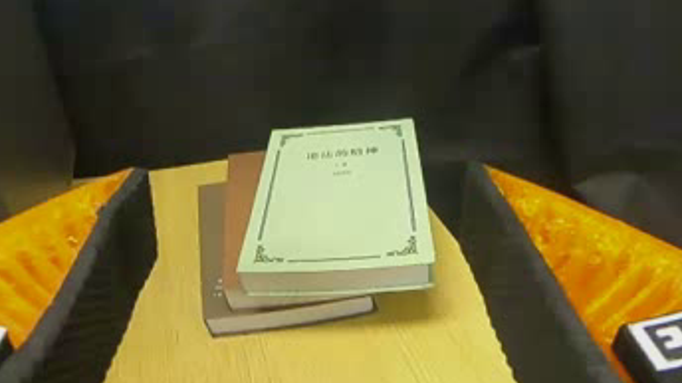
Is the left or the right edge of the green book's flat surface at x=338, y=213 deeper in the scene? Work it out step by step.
Normal (right, down, forward): x=-0.22, y=-0.67, z=-0.70
Result: left
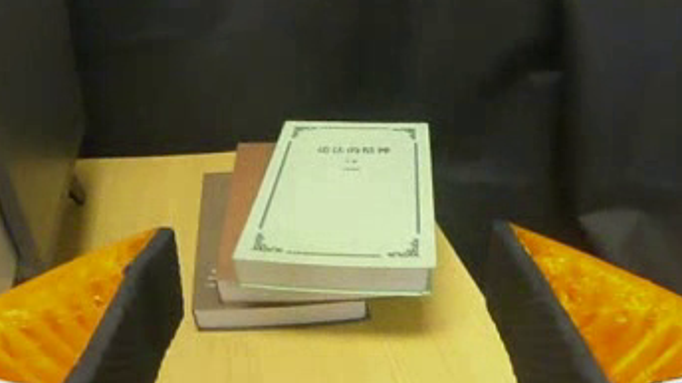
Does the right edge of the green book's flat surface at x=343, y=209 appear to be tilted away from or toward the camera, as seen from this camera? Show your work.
Normal (right, down, forward): x=-0.15, y=-0.72, z=-0.67
Result: toward
